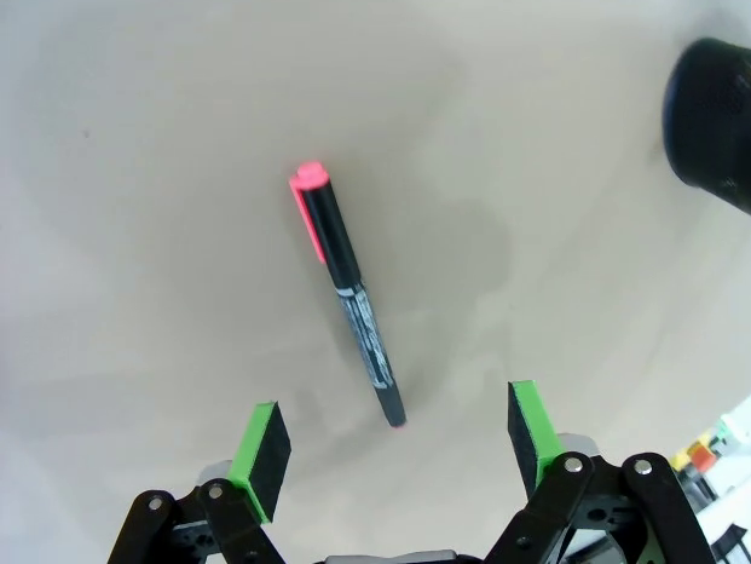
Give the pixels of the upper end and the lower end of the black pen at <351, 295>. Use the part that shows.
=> <304, 163> and <401, 425>
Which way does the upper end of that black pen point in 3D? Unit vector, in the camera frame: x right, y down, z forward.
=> [-0.26, -0.80, -0.54]
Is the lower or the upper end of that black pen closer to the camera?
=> the upper end
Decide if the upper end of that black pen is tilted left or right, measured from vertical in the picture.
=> left
